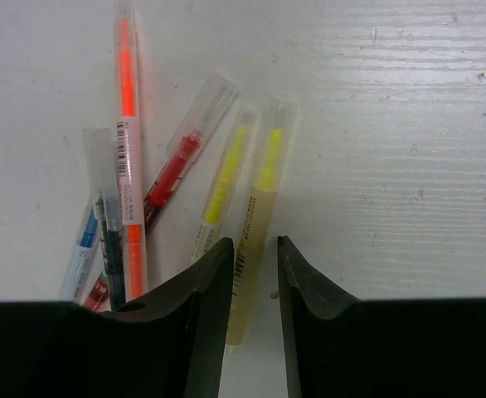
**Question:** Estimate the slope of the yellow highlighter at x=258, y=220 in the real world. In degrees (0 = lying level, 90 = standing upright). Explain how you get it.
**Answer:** Ends: lower x=233, y=345; upper x=282, y=100
Axis, upper to lower (right, down, forward): x=-0.18, y=0.97, z=0.17
Up: x=-0.25, y=0.12, z=-0.96
Result: 0 deg.

